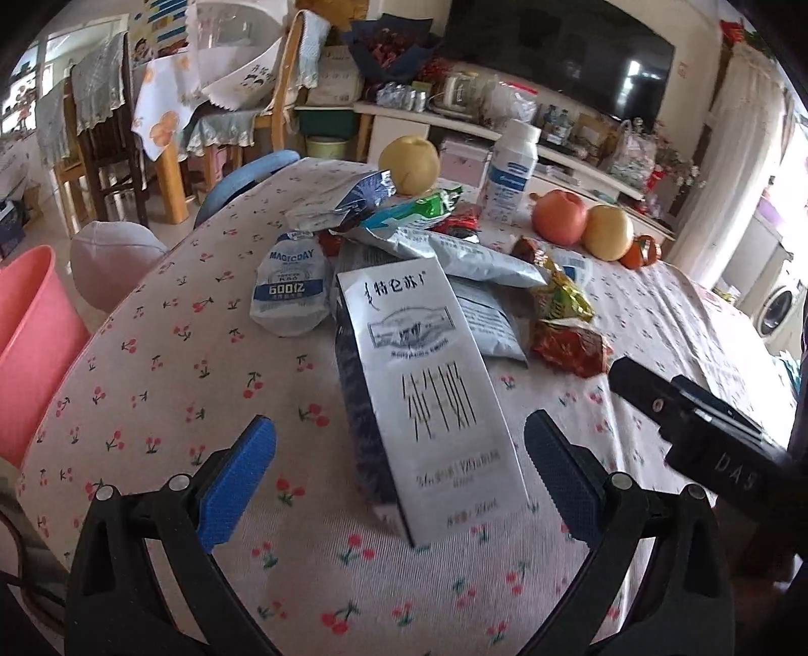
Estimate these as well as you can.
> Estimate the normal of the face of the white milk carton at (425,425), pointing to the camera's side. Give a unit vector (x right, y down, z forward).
(0.12, -0.42, -0.90)
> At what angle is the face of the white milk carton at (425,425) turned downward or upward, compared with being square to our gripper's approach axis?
40° upward
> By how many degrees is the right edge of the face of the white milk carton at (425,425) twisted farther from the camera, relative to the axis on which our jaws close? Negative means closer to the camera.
5
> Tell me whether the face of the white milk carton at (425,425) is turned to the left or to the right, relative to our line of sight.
to the right
